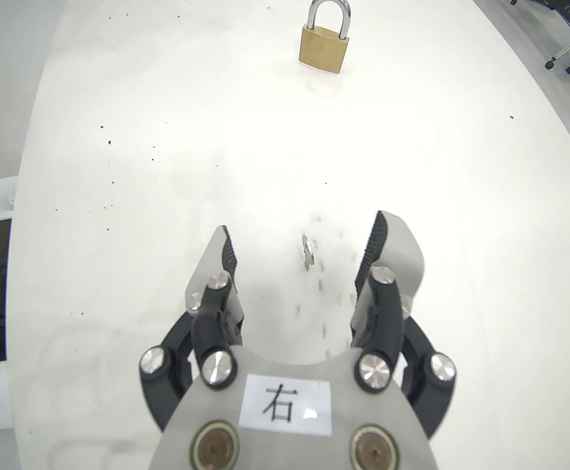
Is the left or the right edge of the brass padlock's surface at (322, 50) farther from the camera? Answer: The left edge.
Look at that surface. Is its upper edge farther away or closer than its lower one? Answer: Closer.
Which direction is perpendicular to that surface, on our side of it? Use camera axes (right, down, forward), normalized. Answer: x=-0.35, y=0.83, z=-0.43
